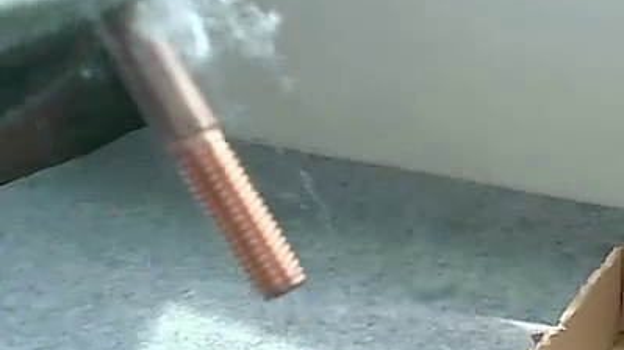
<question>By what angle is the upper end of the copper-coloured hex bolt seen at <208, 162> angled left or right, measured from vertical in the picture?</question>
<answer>31 degrees left.</answer>
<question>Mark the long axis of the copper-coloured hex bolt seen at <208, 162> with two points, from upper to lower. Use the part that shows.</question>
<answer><117, 12> and <287, 291></answer>
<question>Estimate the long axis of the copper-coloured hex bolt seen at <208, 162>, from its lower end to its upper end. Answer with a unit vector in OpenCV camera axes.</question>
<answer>(-0.46, -0.88, -0.05)</answer>
